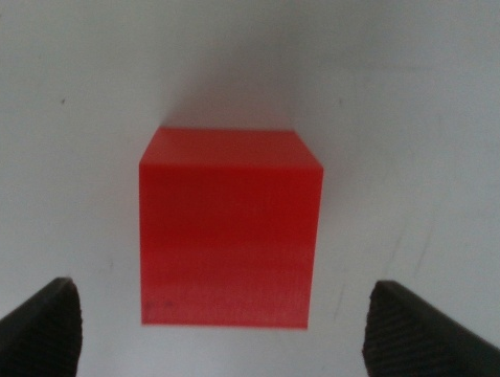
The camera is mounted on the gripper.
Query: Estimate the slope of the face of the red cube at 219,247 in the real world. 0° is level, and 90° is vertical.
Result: 4°
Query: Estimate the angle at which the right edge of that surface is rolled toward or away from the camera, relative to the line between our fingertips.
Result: 0°
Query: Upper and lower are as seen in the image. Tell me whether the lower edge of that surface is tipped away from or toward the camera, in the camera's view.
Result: away from the camera
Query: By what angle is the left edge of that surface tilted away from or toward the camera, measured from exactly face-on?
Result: toward the camera by 3°
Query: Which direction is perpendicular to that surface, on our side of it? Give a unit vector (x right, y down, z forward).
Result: [0.11, 0.23, -0.97]
